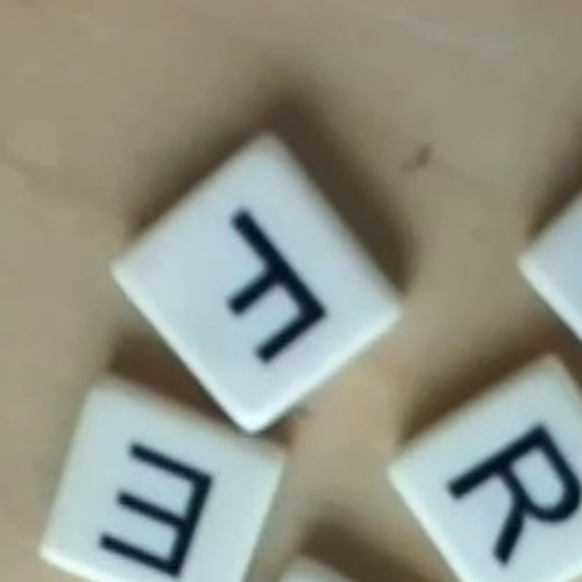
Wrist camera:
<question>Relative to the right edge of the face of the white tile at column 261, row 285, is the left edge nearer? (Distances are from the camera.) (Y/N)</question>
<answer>N</answer>
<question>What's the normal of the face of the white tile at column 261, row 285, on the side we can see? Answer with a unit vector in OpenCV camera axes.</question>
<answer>[-0.18, 0.15, -0.97]</answer>
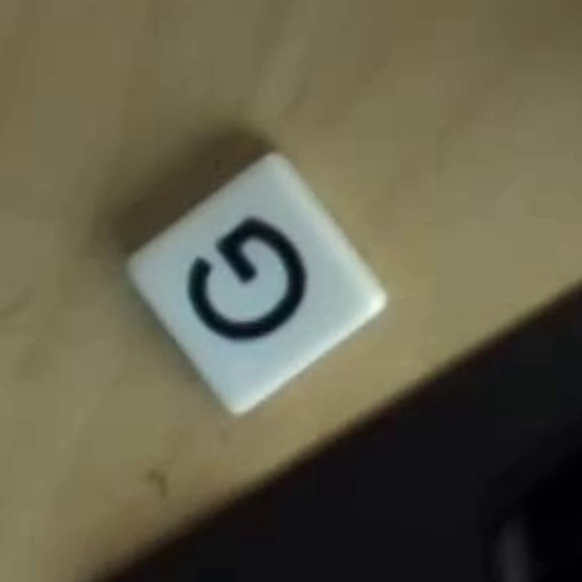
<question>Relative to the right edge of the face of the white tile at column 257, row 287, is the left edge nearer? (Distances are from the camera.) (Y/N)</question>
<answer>N</answer>
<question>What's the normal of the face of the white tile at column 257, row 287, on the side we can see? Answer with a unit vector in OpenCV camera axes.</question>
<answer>[-0.26, 0.24, -0.94]</answer>
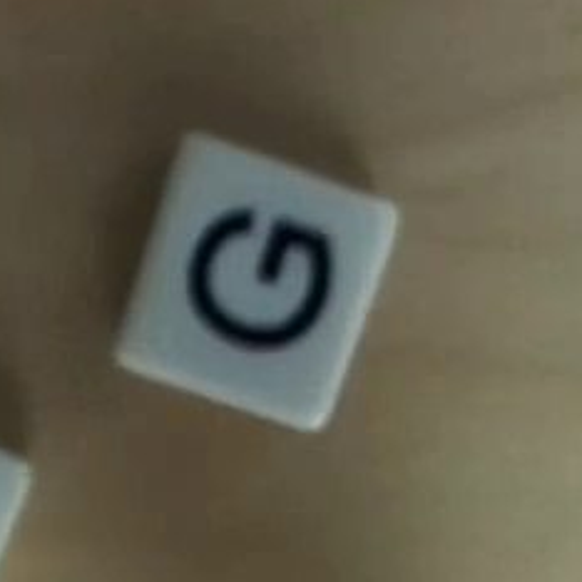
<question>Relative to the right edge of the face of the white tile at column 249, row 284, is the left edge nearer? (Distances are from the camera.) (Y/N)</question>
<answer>Y</answer>
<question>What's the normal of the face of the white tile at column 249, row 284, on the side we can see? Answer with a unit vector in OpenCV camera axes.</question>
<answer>[0.17, 0.05, -0.98]</answer>
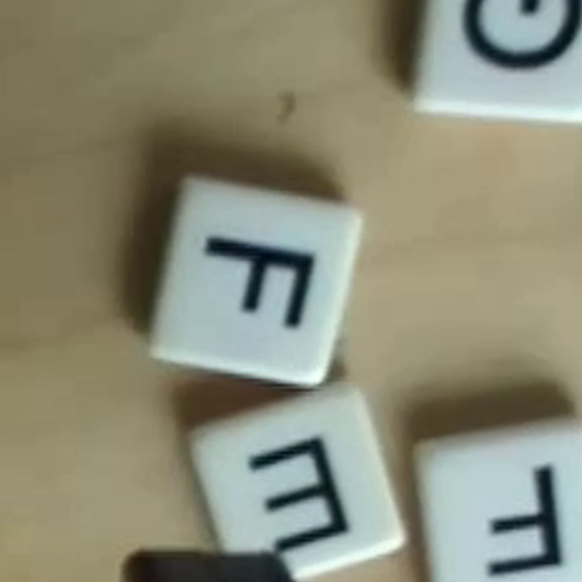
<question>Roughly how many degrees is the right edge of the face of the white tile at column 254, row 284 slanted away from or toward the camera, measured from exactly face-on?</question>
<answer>8 degrees away</answer>
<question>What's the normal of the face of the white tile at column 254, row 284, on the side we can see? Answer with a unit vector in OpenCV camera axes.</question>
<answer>[0.16, 0.16, -0.97]</answer>
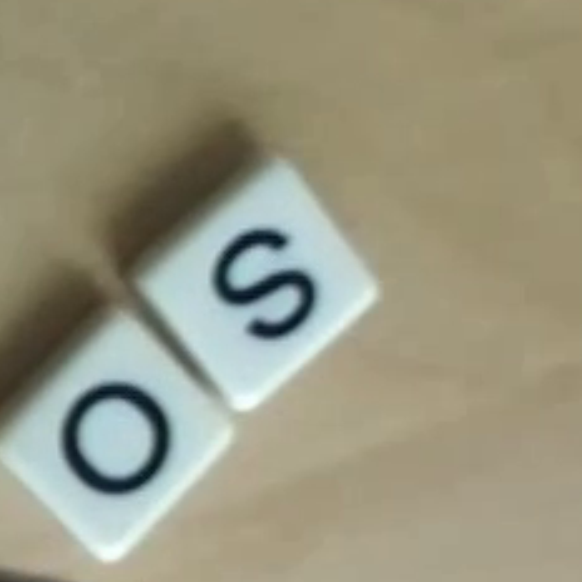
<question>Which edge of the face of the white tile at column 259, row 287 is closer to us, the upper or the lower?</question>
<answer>upper</answer>
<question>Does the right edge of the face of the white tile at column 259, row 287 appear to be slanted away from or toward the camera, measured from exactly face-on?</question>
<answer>away</answer>
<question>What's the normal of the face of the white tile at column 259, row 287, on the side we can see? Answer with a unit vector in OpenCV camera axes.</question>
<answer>[0.51, 0.13, -0.85]</answer>
